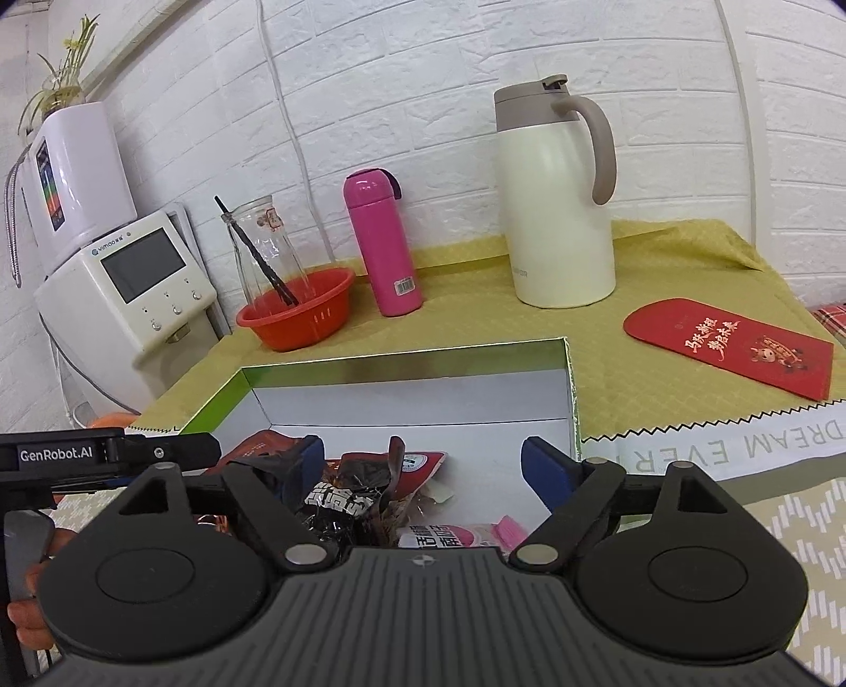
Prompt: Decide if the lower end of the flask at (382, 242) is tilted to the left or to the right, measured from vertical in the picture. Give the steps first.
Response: Ends: lower (401, 316); upper (364, 168)
Result: right

